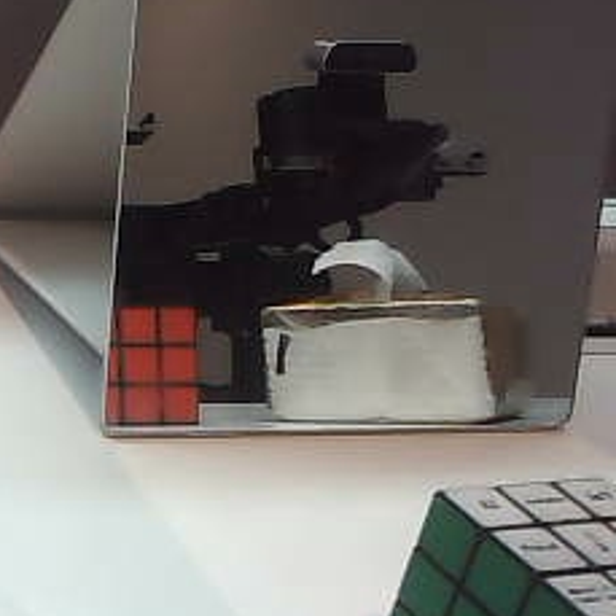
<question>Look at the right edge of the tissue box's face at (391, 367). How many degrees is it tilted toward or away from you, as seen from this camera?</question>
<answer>34 degrees away</answer>
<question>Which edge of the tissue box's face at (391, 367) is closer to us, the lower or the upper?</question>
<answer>upper</answer>
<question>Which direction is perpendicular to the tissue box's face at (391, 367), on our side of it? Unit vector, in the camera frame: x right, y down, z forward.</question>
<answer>x=0.51, y=0.17, z=-0.84</answer>
